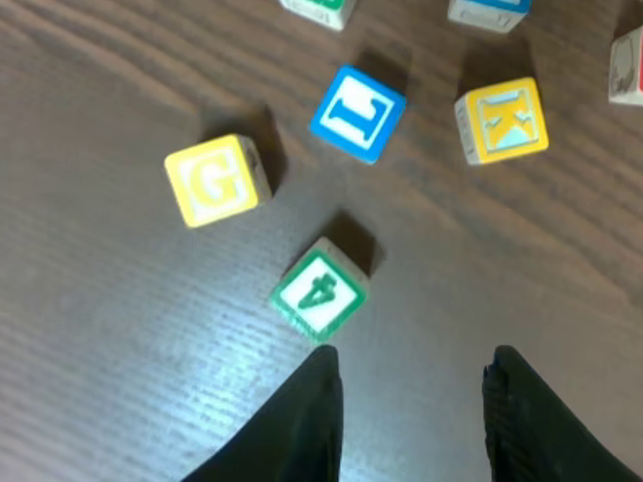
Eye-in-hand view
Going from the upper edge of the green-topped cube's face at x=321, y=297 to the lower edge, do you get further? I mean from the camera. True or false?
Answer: True
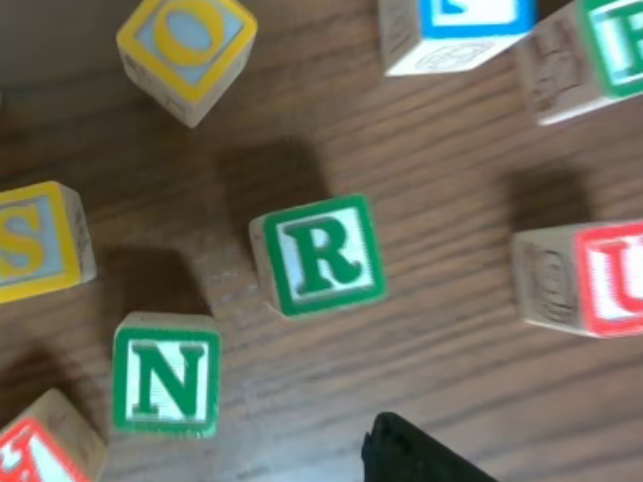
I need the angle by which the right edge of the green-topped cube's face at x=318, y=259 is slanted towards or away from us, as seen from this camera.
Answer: 13° away
